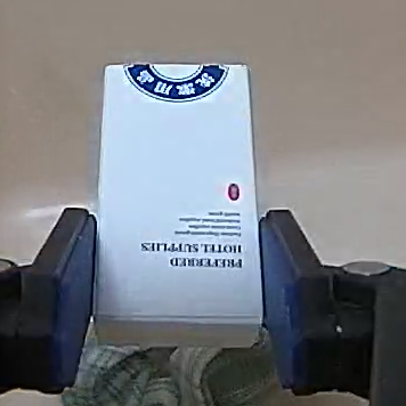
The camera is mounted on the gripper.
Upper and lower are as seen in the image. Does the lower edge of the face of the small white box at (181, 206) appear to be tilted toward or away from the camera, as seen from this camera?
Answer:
toward the camera
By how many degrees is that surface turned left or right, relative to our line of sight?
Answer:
1 degree right
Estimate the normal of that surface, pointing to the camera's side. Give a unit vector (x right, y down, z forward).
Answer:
[0.04, -0.51, -0.86]
